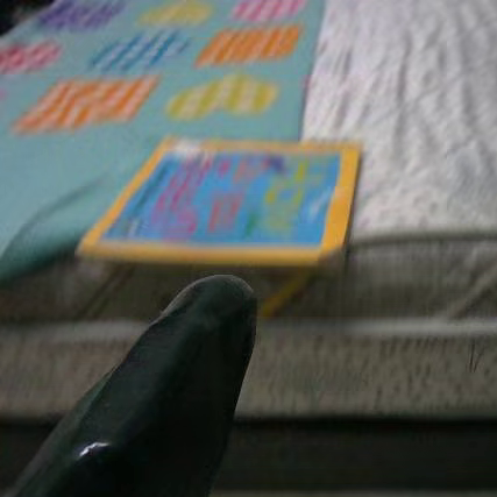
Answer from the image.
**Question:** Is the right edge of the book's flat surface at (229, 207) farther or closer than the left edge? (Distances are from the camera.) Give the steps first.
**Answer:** Normal (right, down, forward): x=-0.18, y=-0.77, z=-0.62
Result: Closer.

